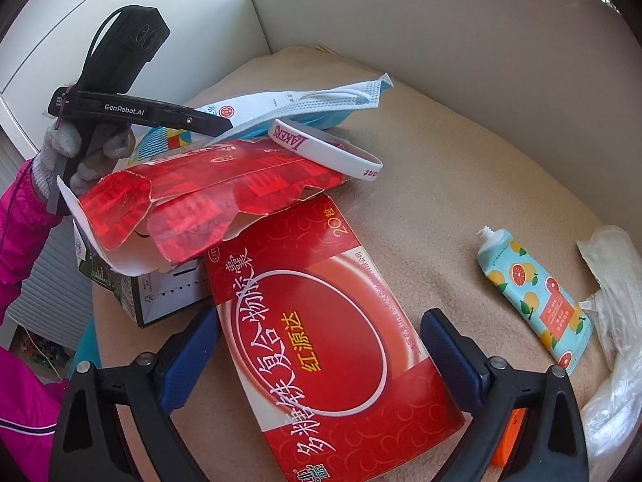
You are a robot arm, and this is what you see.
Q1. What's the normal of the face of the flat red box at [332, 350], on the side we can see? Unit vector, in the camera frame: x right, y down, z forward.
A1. (0.00, -0.55, -0.83)

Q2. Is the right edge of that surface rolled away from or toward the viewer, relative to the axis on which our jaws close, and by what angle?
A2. 0 degrees

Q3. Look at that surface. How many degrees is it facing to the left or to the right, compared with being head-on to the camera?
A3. 3 degrees to the right

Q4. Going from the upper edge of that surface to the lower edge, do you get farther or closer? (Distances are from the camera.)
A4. closer

